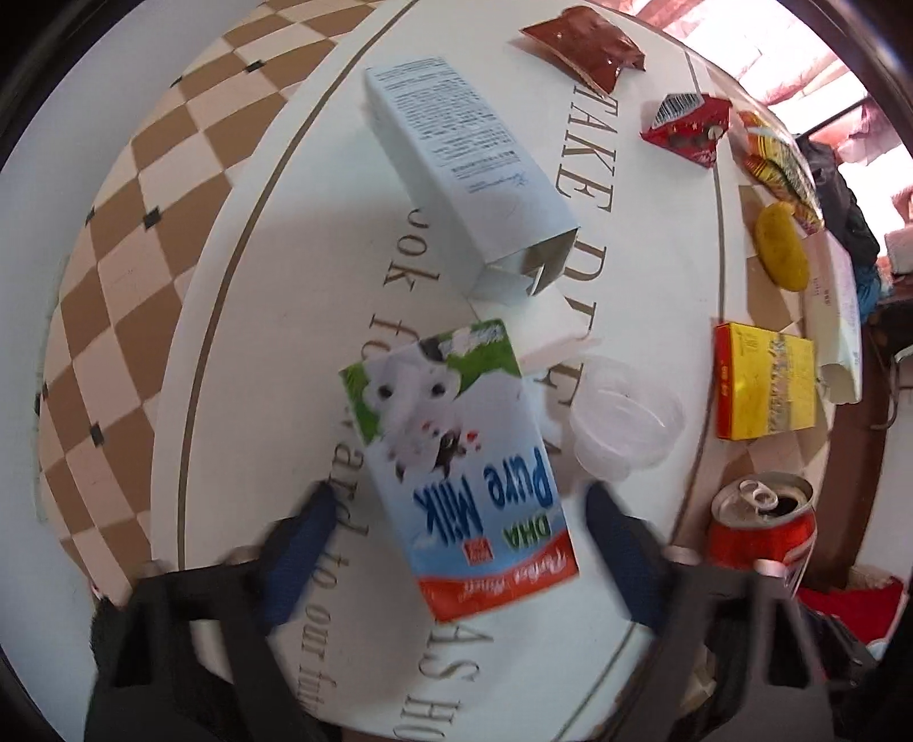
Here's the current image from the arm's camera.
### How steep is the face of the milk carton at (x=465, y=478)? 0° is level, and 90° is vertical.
2 degrees.

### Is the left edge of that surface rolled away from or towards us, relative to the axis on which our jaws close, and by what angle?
3 degrees towards us.

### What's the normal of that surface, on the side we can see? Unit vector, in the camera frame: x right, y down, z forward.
x=0.06, y=-0.07, z=-1.00

